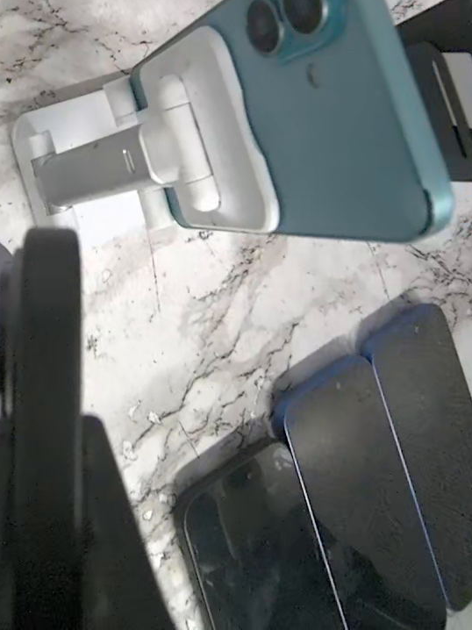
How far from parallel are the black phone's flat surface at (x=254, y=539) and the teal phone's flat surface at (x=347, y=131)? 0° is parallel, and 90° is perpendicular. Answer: 79 degrees
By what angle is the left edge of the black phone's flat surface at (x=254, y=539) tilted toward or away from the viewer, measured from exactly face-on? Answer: 43 degrees toward the viewer
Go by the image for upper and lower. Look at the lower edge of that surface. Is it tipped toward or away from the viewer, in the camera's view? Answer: away from the viewer
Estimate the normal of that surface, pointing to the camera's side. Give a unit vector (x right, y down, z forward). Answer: (0.66, 0.07, -0.75)
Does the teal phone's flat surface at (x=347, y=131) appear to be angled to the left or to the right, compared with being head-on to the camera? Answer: to the left
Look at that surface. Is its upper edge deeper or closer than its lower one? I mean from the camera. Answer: closer
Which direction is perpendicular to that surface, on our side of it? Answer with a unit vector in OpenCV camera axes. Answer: (-0.82, 0.38, -0.42)
